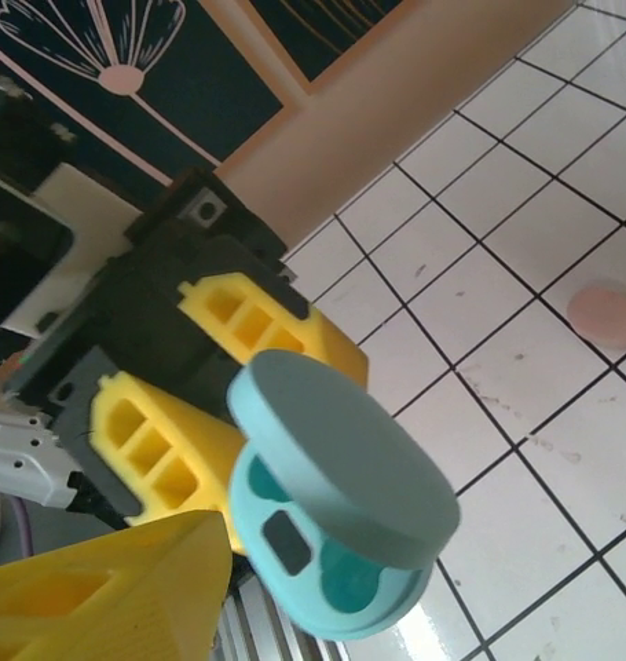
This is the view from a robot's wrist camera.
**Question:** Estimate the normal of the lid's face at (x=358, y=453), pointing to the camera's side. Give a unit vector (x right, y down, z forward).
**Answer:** [0.50, -0.75, -0.43]

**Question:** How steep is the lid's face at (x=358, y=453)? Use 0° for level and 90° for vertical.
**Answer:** 70 deg

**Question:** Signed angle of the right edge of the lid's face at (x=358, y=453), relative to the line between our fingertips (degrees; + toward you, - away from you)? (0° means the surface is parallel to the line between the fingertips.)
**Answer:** -37

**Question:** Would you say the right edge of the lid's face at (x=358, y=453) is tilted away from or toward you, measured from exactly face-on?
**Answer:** away

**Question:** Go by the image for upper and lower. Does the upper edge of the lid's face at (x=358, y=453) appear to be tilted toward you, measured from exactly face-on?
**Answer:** no

